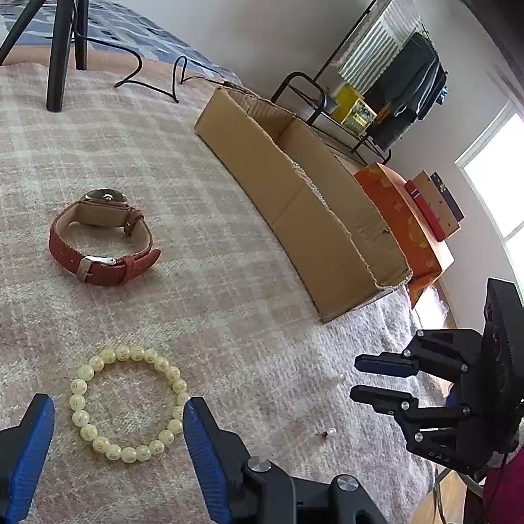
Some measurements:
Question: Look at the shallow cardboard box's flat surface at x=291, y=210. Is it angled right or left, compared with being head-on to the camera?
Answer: Left.

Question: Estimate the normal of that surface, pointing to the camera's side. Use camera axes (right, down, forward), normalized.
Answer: x=-0.65, y=0.18, z=-0.74

